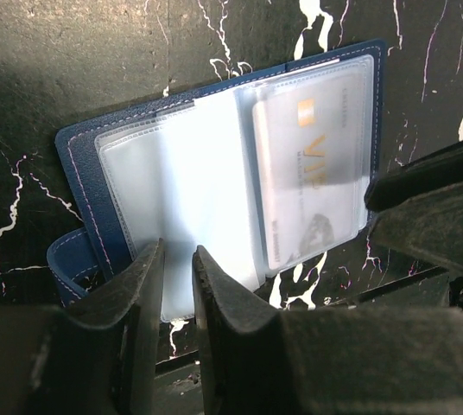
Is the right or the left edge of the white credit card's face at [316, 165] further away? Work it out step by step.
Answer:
Normal (right, down, forward): (0.52, 0.32, -0.80)
Result: The right edge
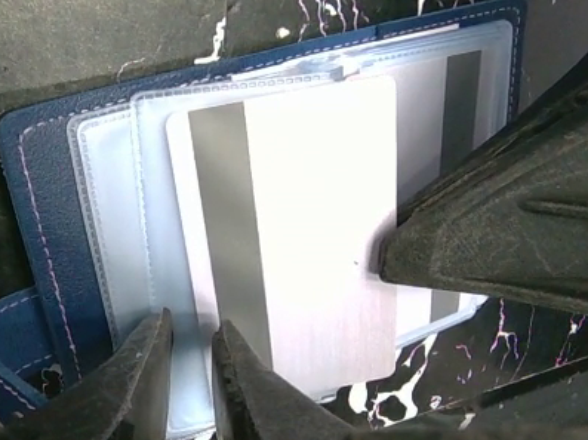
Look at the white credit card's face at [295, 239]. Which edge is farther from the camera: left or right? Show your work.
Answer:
Normal (right, down, forward): (0.39, 0.31, -0.86)
Result: The right edge
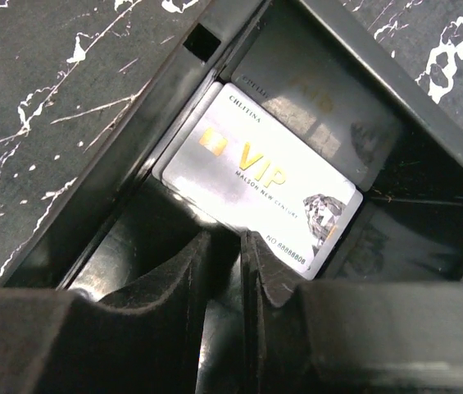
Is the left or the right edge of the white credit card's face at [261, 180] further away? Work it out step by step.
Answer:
Normal (right, down, forward): (0.24, 0.06, -0.97)
Result: The right edge
